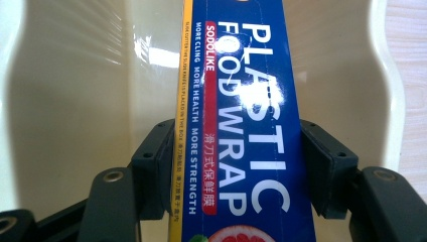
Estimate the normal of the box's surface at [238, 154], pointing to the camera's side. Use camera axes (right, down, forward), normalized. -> [0.12, -0.35, -0.93]
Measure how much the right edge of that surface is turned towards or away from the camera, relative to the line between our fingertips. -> away from the camera by 7 degrees
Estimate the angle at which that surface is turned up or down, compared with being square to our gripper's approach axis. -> up by 39 degrees
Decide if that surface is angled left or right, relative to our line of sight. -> right
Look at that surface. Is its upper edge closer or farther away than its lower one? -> farther away
